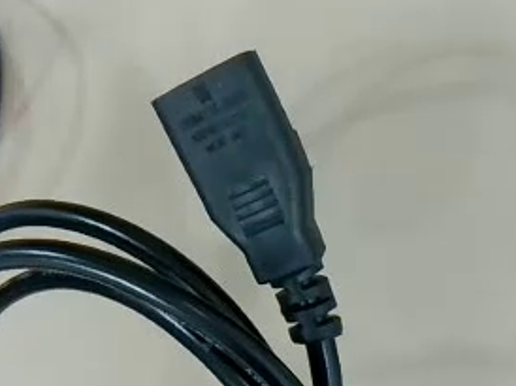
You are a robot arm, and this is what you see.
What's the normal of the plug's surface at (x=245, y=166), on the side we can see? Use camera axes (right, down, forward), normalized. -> [-0.17, 0.13, -0.98]
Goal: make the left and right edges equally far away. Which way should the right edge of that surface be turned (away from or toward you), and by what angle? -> Turn it away from me by 11 deg.
